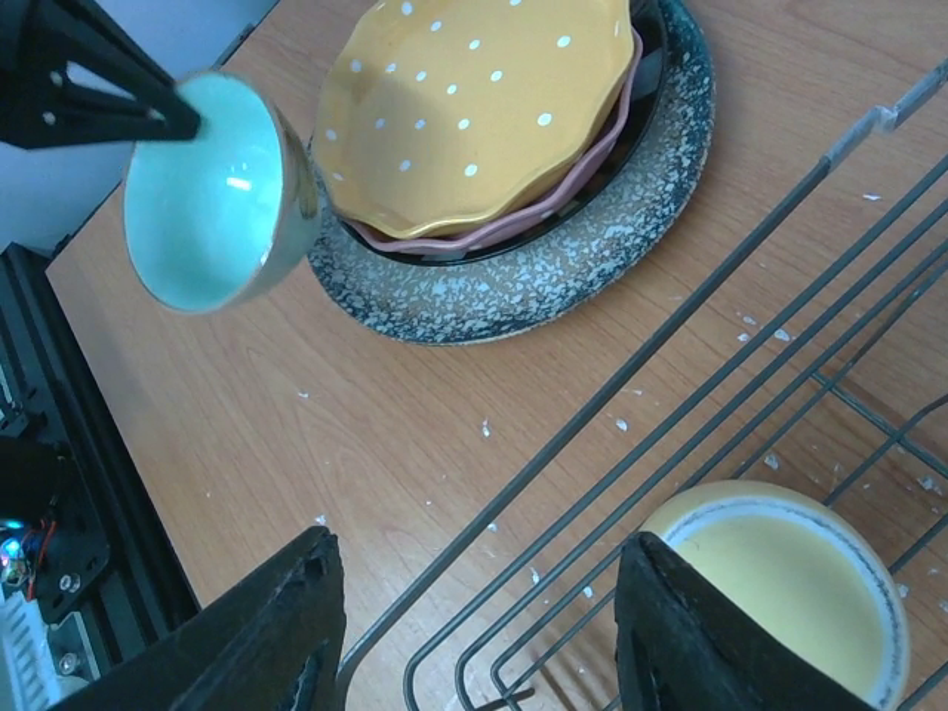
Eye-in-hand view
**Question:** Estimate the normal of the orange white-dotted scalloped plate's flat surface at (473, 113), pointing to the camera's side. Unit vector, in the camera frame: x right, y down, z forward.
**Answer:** x=-0.45, y=-0.29, z=-0.84

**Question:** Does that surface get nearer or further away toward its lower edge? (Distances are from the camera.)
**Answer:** Nearer

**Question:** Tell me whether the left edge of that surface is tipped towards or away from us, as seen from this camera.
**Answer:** Away

